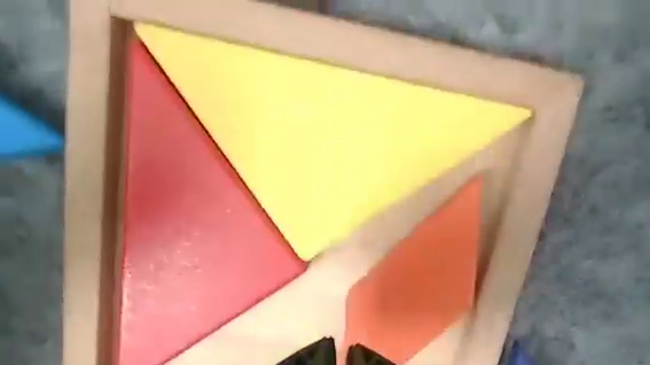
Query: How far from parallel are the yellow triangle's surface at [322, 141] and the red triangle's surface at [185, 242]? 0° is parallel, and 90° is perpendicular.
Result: 3°
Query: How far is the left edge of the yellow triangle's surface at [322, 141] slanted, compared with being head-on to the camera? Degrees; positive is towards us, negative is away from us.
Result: -6
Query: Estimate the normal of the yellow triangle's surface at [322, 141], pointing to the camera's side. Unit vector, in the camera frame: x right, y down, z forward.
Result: (-0.11, 0.14, -0.98)
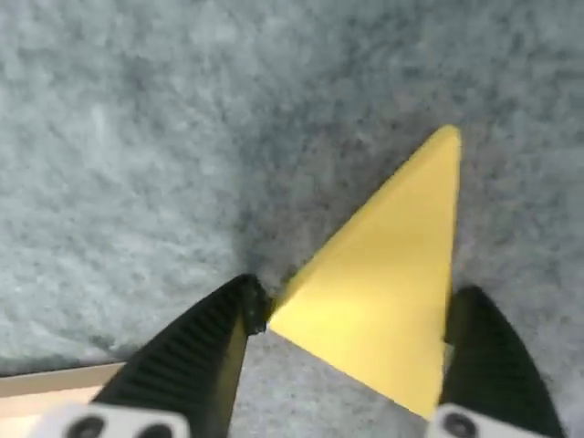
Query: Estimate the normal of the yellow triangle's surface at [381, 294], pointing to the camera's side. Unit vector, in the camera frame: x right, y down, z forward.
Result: (-0.06, 0.49, -0.87)
